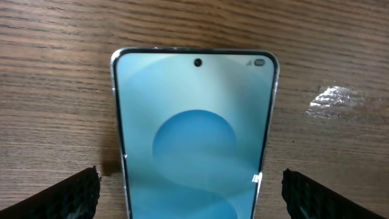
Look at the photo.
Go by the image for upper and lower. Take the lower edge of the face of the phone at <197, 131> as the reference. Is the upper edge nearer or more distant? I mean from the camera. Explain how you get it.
Normal (right, down, forward): x=0.10, y=0.34, z=-0.93
Result: nearer
